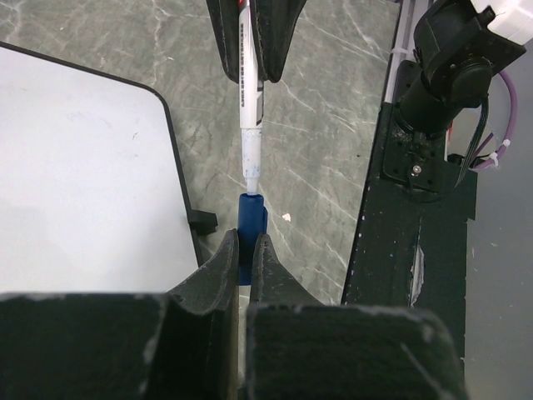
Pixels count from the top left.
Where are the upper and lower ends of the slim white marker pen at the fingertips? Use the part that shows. [246, 0] and [253, 194]
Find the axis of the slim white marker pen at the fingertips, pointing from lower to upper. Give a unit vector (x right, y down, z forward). [-0.02, -0.94, -0.33]
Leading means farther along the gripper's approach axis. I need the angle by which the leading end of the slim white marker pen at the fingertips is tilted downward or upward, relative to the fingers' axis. Upward by 59°
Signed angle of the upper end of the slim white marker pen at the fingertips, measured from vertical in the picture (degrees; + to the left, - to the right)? 2
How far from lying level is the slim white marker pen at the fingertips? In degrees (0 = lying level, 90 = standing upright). 45°
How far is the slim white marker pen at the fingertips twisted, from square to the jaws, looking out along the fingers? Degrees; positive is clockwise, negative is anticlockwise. -2
